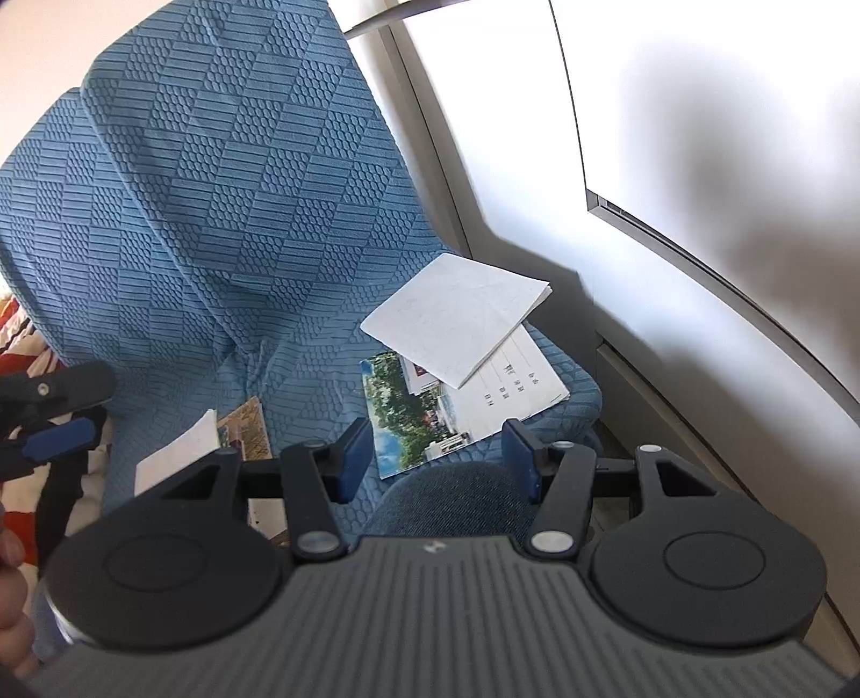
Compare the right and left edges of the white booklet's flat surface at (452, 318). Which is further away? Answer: Left.
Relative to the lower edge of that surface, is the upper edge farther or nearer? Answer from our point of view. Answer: Farther.
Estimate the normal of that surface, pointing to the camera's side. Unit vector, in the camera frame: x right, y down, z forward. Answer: (-0.35, -0.63, -0.70)
